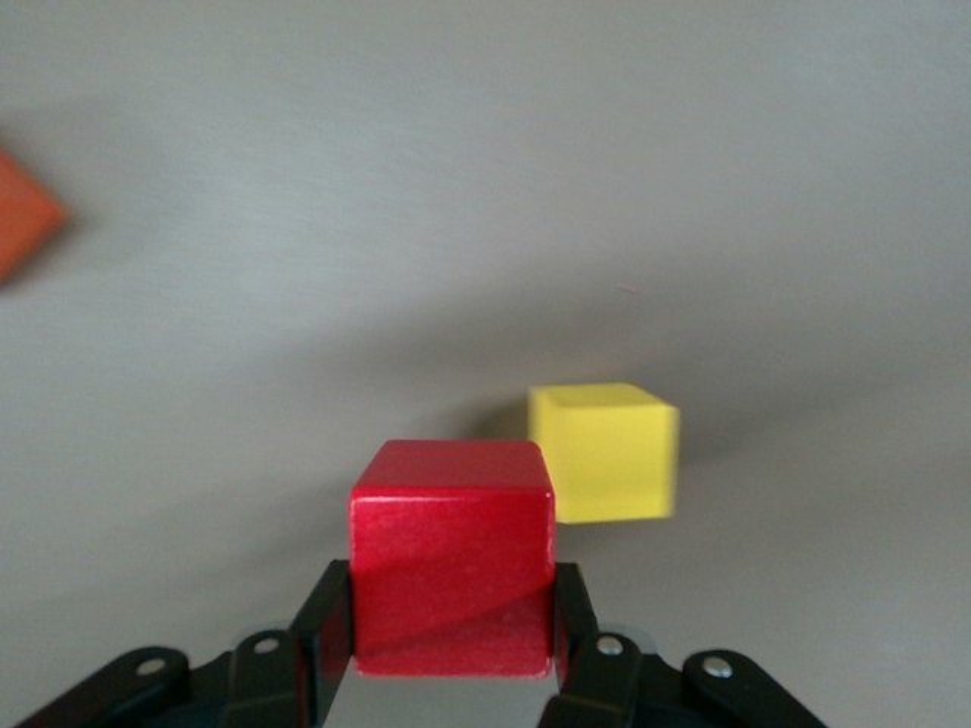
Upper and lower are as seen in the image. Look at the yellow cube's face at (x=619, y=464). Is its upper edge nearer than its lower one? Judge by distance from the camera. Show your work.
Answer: Normal (right, down, forward): [0.10, 0.13, -0.99]
Result: Yes.
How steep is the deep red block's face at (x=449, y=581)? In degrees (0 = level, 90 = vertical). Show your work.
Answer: Normal (right, down, forward): [-0.01, 0.06, -1.00]
Up: [0.12, 0.17, -0.98]
Result: 10°.
